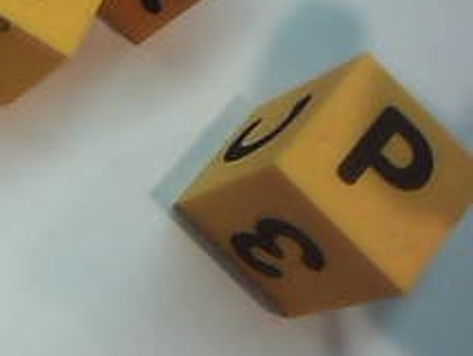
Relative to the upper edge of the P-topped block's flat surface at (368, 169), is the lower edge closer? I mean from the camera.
yes
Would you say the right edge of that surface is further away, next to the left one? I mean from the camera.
yes
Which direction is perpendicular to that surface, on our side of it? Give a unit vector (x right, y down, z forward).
[0.57, -0.26, -0.78]
